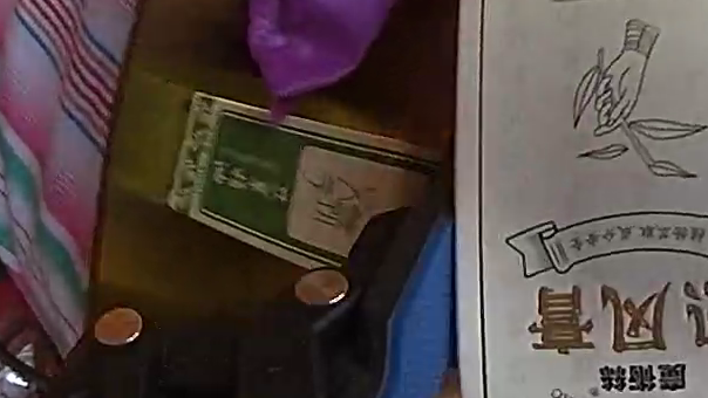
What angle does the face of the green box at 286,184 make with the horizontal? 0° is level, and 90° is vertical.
3°
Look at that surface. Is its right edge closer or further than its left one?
closer
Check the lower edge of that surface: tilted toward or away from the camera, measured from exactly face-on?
toward the camera
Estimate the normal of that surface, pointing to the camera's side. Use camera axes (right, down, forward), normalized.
(-0.65, -0.08, -0.76)
